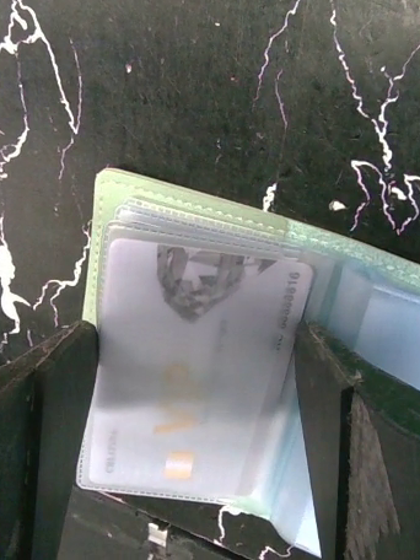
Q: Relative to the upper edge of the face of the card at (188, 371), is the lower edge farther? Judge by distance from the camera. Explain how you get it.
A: Normal (right, down, forward): x=-0.05, y=0.38, z=-0.92
Result: Yep
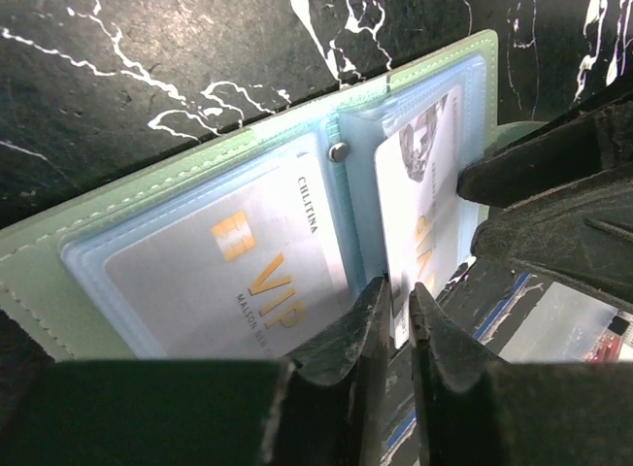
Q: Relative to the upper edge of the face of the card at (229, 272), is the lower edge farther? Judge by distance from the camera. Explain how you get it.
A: Normal (right, down, forward): x=0.56, y=0.39, z=-0.73
Result: Yep
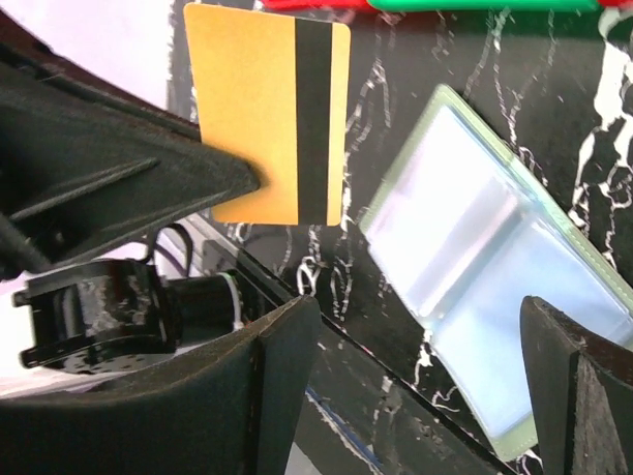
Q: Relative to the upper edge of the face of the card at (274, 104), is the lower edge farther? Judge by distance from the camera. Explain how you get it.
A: Normal (right, down, forward): x=-0.03, y=0.56, z=-0.83
Result: Yep
